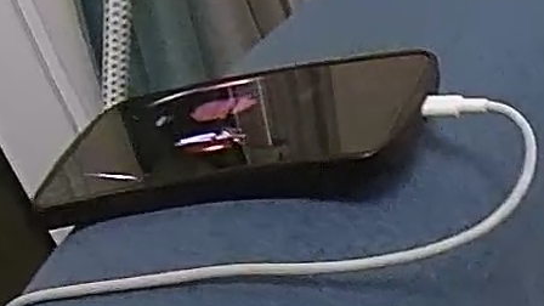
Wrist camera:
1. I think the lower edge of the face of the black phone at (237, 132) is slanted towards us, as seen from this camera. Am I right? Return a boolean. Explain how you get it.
Normal (right, down, forward): [-0.32, -0.81, -0.49]
Result: True
